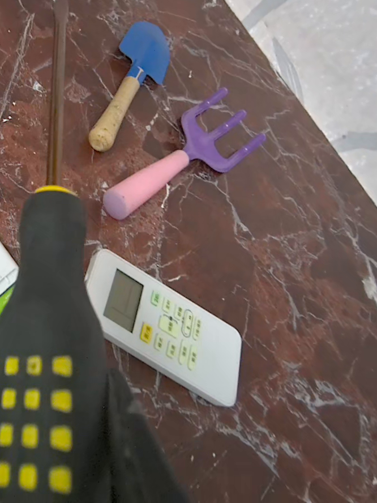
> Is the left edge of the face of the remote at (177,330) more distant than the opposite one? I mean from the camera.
no
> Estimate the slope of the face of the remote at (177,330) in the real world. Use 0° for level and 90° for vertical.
1°
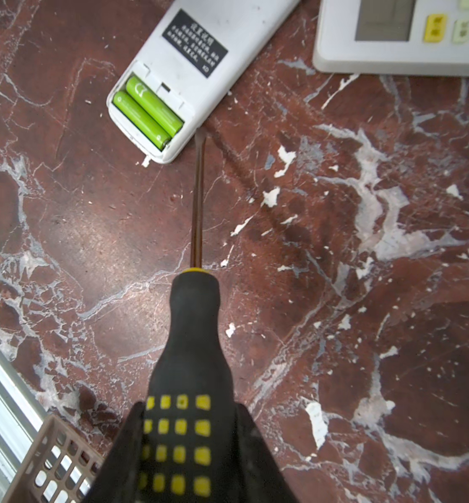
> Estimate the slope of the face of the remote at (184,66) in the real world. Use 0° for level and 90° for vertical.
2°
